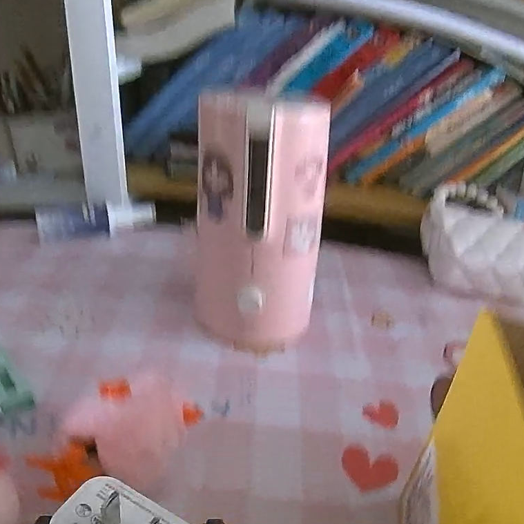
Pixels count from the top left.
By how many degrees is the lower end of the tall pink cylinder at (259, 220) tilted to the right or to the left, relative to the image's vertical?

3° left.

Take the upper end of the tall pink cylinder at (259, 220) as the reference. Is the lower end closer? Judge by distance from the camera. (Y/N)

N

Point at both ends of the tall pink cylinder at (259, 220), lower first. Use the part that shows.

(248, 349) and (263, 93)

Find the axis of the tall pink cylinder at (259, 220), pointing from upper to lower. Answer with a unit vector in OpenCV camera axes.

x=-0.08, y=0.90, z=0.44

